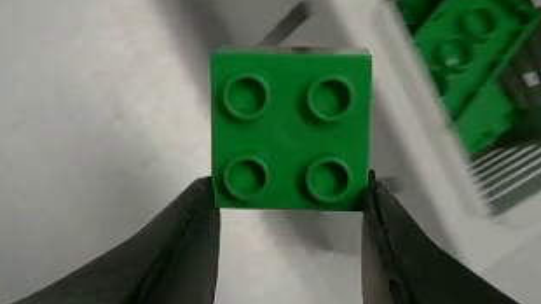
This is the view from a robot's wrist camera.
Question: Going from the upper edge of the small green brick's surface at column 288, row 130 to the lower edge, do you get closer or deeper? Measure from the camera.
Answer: deeper

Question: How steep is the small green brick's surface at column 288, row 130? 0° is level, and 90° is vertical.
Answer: 23 degrees

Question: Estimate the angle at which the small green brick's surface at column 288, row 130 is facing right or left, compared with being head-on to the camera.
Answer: 3 degrees left

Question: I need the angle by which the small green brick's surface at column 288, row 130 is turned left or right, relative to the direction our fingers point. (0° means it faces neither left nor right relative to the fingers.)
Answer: 0 degrees

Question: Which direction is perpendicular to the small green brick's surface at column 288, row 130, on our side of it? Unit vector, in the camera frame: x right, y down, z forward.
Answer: x=-0.08, y=0.19, z=-0.98

